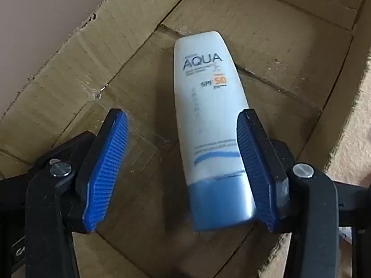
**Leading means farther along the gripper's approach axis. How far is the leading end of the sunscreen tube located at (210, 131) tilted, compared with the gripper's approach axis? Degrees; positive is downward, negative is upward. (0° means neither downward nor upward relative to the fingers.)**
-36

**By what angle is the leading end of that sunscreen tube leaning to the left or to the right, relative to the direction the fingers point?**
To the left by 2°.

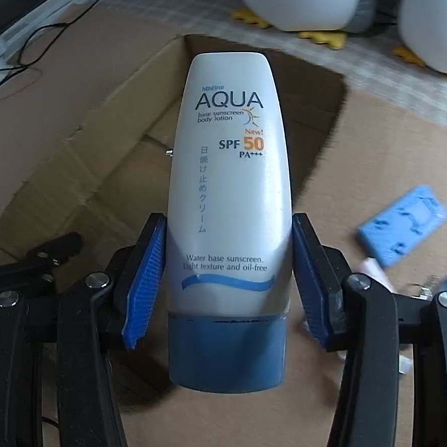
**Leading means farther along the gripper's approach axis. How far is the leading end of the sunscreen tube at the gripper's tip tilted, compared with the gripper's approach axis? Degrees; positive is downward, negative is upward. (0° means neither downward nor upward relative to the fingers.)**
-51

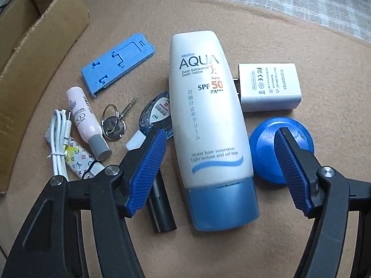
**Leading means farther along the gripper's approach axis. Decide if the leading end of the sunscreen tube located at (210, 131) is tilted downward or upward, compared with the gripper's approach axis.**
Upward.

